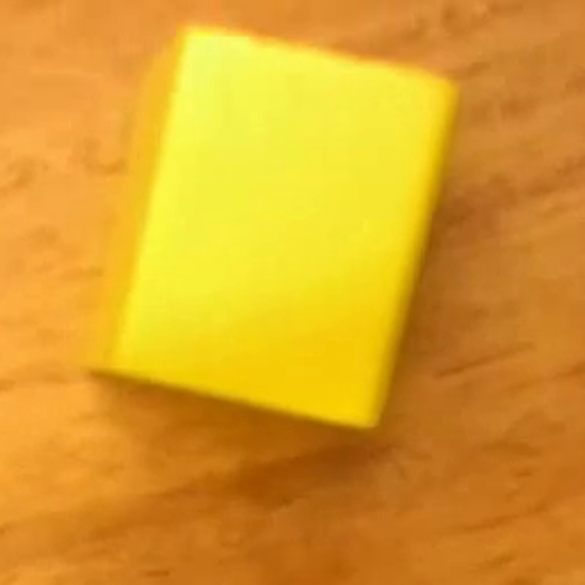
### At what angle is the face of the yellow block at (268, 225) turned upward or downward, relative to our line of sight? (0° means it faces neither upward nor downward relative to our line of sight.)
Up by 6 degrees

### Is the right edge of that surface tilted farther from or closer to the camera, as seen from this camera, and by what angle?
Farther by 2 degrees

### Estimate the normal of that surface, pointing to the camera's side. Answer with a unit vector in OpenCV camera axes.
x=0.05, y=-0.07, z=-1.00

